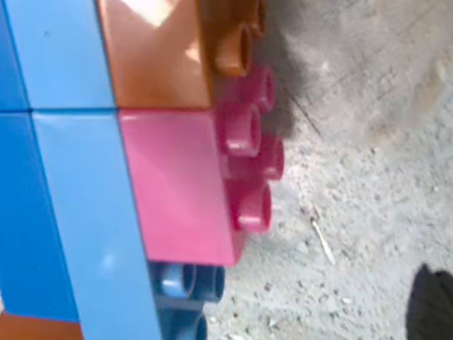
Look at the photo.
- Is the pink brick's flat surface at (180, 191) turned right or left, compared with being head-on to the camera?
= Left
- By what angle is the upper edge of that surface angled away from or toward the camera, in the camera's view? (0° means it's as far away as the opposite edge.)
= 37° toward
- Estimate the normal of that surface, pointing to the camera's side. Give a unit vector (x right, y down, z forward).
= (-0.19, 0.56, -0.81)
